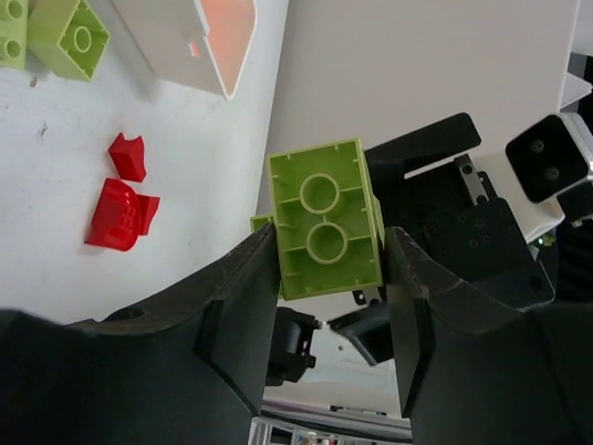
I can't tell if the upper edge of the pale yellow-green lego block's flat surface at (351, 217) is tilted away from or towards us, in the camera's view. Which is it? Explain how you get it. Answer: Normal (right, down, forward): [-0.24, -0.14, -0.96]
Result: away from us
